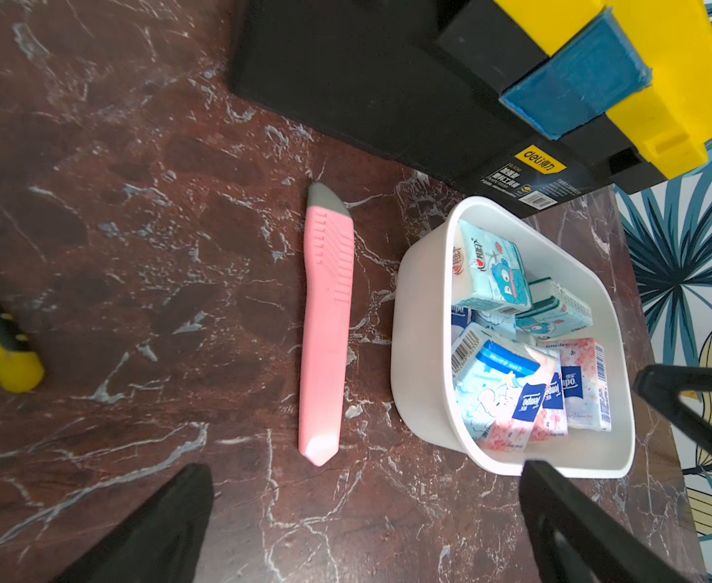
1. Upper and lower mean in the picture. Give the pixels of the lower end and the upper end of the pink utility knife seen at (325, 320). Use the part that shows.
(318, 466) and (333, 184)
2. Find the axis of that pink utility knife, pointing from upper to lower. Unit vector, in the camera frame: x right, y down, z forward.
[-0.03, 0.97, -0.22]
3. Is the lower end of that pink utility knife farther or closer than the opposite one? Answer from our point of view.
Closer.
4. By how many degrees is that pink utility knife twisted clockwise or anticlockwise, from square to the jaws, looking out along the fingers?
2 degrees clockwise.
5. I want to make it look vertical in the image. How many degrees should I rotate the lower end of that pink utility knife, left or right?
Turn it 3 degrees right.
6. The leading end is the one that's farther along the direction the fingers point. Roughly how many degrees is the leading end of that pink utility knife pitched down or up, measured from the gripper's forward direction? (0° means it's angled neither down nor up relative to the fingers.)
50 degrees up.
